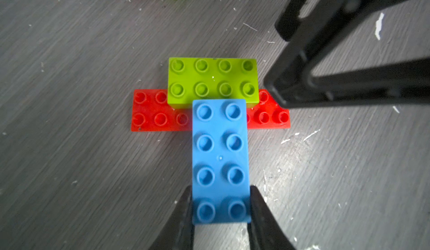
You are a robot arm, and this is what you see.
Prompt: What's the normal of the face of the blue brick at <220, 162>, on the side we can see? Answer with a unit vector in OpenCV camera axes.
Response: x=0.01, y=-0.10, z=-1.00

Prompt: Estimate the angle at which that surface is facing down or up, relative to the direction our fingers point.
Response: up by 38°

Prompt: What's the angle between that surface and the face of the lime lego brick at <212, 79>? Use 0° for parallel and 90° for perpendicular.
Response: 2°

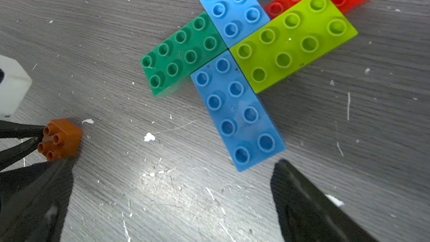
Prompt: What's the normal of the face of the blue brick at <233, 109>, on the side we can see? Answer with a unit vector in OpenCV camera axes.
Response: x=-0.25, y=0.08, z=-0.96

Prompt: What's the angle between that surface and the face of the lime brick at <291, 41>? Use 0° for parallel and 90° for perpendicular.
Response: 3°

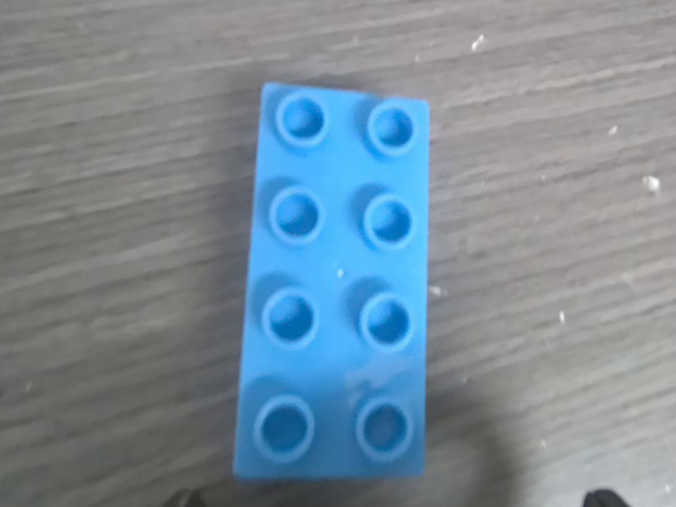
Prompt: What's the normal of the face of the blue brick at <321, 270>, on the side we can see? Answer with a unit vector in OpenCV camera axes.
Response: x=0.08, y=-0.17, z=-0.98

